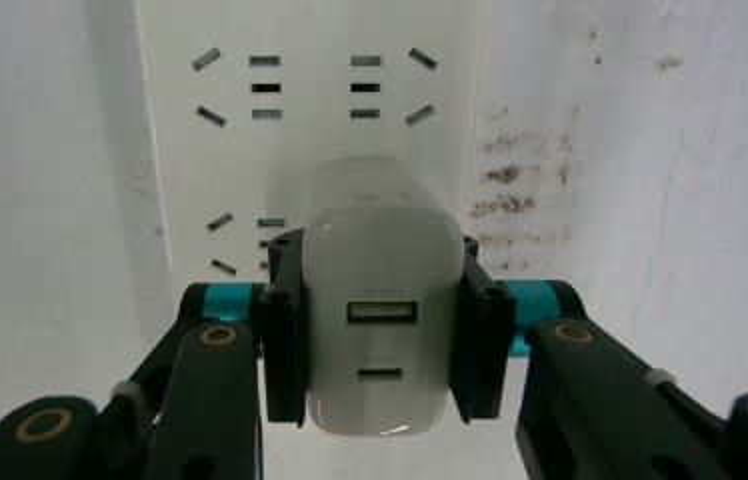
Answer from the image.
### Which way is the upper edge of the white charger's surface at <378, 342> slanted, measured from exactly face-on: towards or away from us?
Towards.

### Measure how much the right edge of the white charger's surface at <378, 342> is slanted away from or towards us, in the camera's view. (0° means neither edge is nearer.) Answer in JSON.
{"direction": "away", "degrees": 10}

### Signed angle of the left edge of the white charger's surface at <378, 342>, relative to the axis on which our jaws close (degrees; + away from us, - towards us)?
-2

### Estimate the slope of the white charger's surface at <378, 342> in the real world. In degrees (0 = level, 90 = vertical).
2°.

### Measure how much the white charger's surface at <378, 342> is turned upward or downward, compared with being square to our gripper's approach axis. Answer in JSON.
{"direction": "none", "degrees": 0}

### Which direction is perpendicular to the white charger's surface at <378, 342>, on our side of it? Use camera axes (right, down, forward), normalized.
x=0.15, y=0.30, z=-0.94

